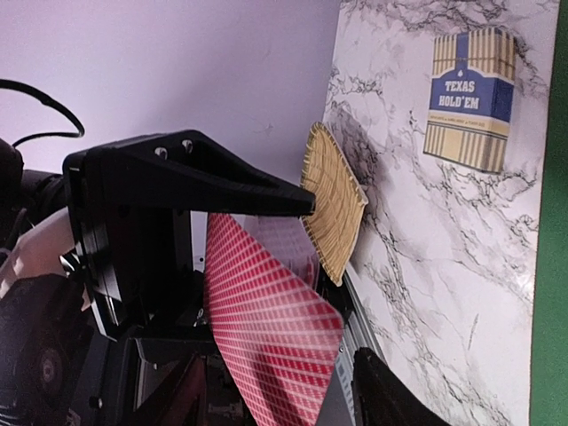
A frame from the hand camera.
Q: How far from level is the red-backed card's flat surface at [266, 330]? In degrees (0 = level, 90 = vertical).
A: 17 deg
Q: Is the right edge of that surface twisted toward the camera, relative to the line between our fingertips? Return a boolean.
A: true
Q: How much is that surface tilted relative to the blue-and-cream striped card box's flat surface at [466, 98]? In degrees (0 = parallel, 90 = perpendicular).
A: 16 deg
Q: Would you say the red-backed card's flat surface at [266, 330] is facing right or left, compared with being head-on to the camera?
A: left
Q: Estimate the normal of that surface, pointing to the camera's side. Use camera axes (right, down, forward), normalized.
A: x=-0.87, y=0.00, z=-0.49
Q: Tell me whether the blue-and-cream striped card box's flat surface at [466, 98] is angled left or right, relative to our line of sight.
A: left
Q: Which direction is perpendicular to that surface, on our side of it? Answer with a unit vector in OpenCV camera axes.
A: x=-0.98, y=-0.02, z=-0.22
